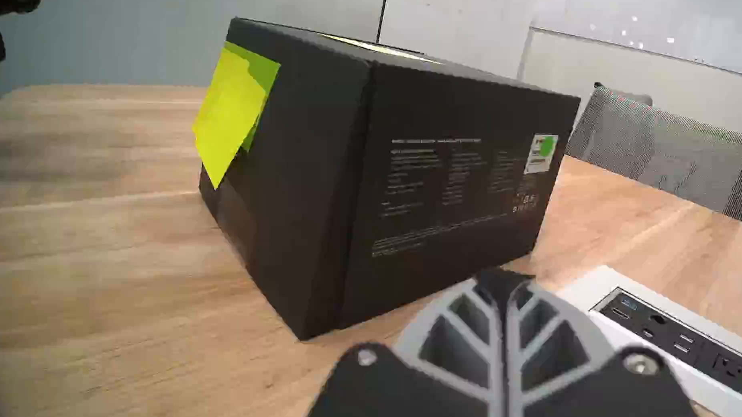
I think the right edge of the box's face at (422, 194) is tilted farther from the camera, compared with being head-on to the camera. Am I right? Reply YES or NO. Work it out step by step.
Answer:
Normal (right, down, forward): [0.54, 0.42, -0.73]
Result: YES
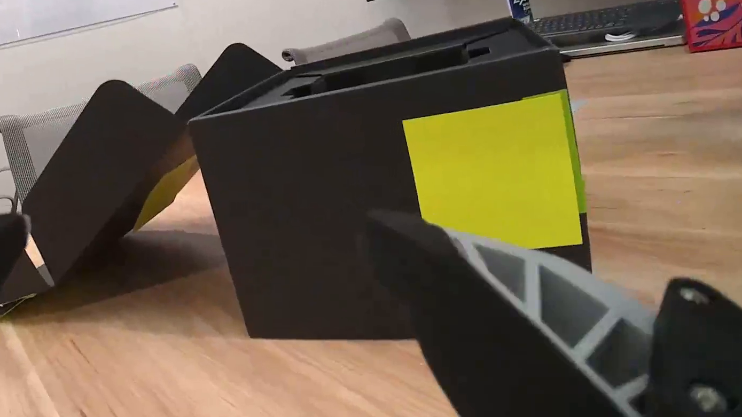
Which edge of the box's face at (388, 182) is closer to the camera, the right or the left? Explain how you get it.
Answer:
Normal (right, down, forward): [-0.21, 0.44, -0.87]
Result: the right edge
